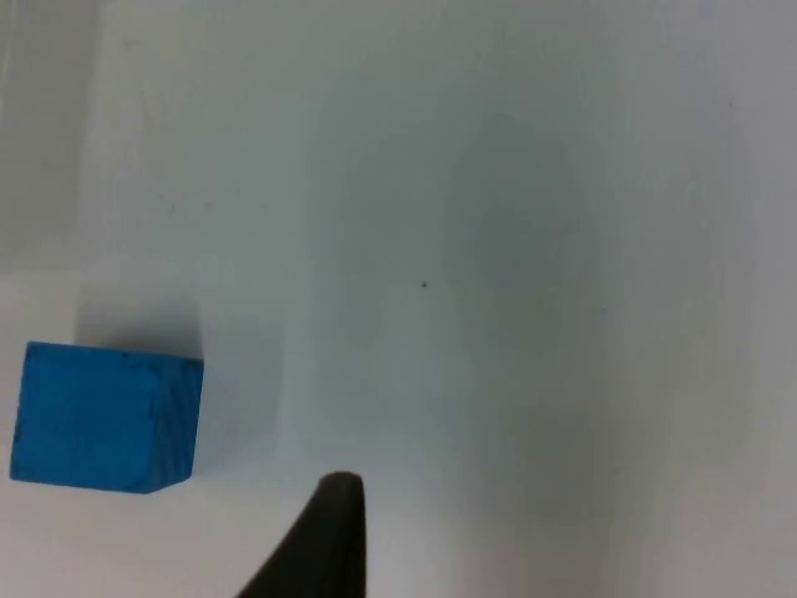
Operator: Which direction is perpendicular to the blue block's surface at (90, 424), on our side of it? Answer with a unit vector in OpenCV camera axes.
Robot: [-0.06, -0.15, -0.99]
